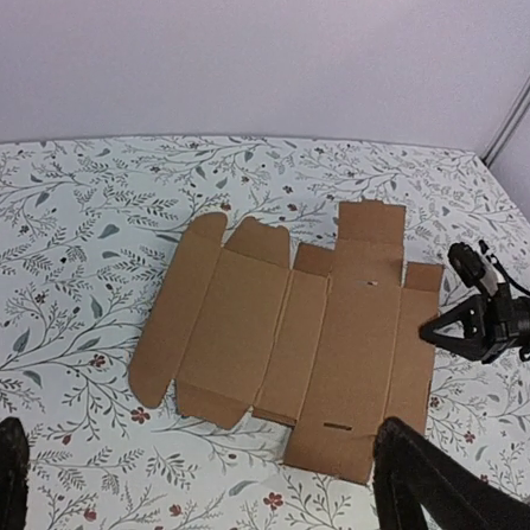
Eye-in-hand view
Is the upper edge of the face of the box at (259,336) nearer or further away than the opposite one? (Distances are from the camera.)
further away
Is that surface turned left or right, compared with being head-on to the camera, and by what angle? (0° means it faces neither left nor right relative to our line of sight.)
right by 7 deg
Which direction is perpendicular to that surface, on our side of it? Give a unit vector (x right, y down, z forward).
x=0.12, y=-0.48, z=-0.87
